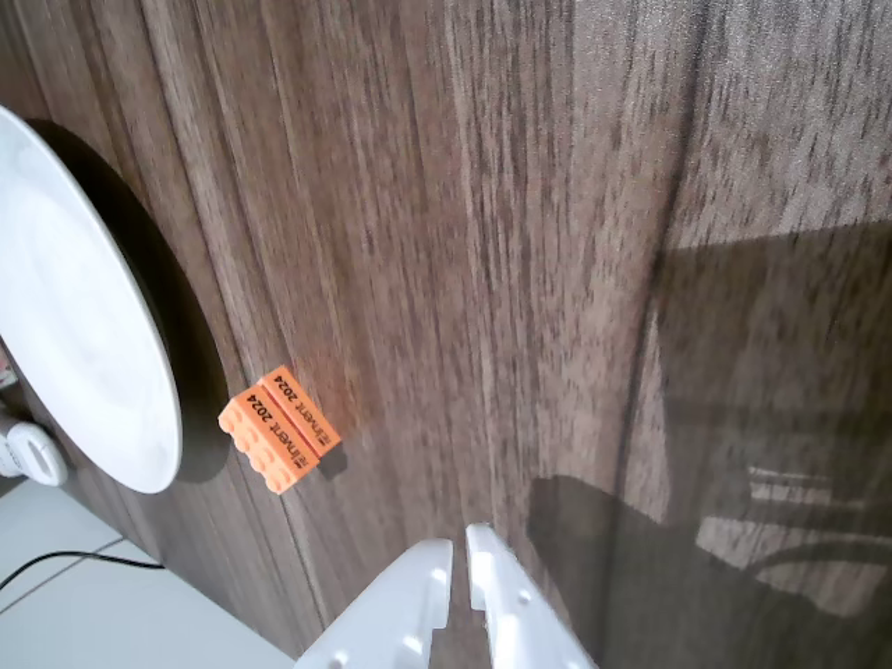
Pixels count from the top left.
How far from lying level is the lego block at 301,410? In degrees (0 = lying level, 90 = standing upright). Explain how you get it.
Ends: upper 271,372; lower 331,448
Axis, lower to upper (right, down, forward): [-0.62, -0.78, 0.03]
Up: [-0.52, 0.37, -0.77]
Result: 1°
